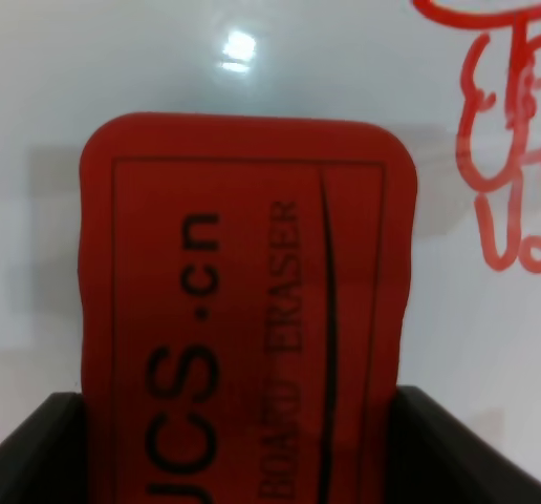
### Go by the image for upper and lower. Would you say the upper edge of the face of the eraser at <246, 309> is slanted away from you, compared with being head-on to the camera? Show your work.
Normal (right, down, forward): (0.08, 0.16, -0.98)
Result: No

